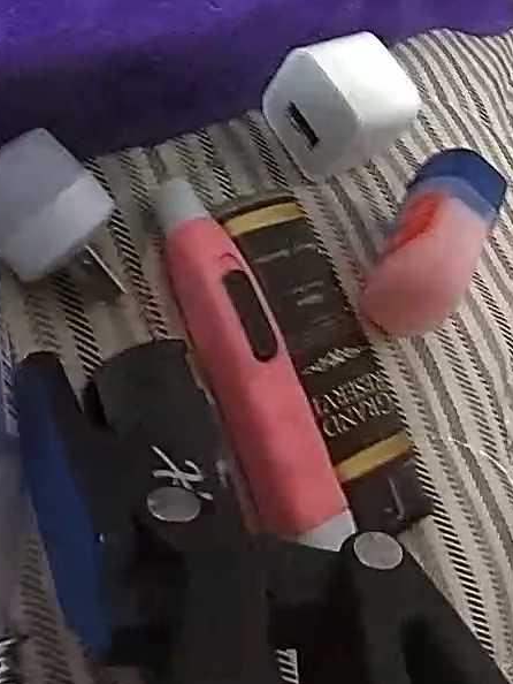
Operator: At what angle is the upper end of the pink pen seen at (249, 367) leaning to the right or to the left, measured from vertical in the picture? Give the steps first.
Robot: Ends: upper (169, 180); lower (313, 558)
Result: left by 21 deg
